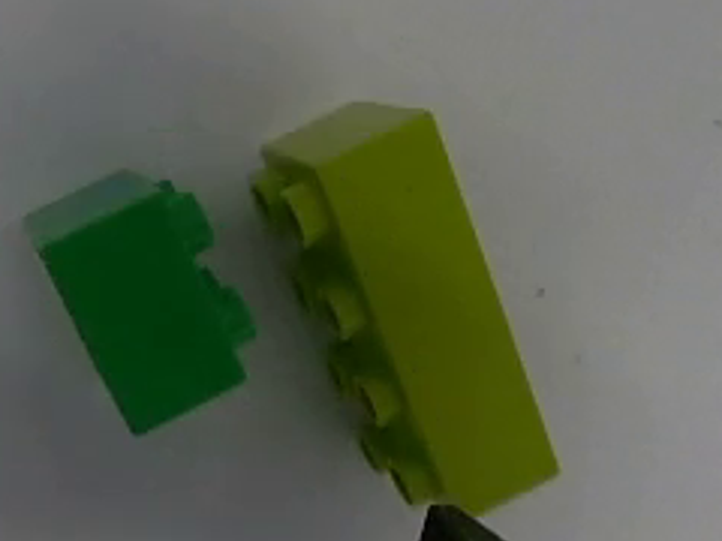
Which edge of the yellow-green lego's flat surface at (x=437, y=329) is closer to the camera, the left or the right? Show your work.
Normal (right, down, forward): x=0.35, y=0.17, z=-0.92
Result: Left
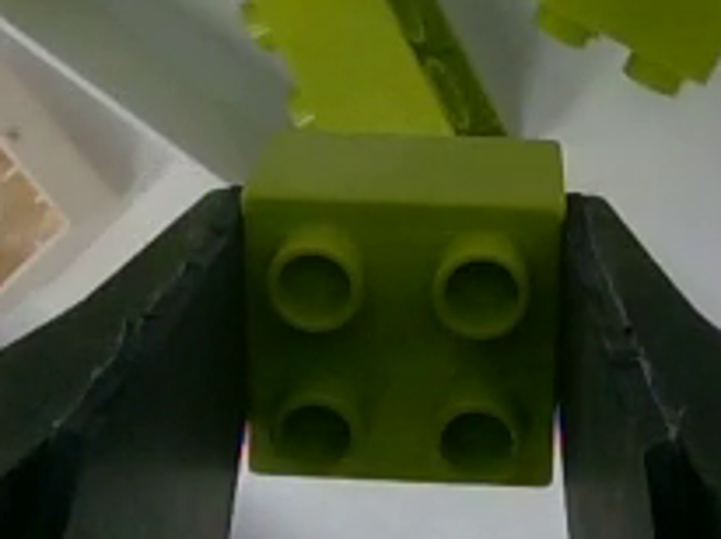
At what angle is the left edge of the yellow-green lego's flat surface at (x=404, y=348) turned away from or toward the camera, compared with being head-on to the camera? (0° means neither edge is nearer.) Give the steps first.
Normal (right, down, forward): x=-0.09, y=0.41, z=-0.91
Result: 4 degrees away
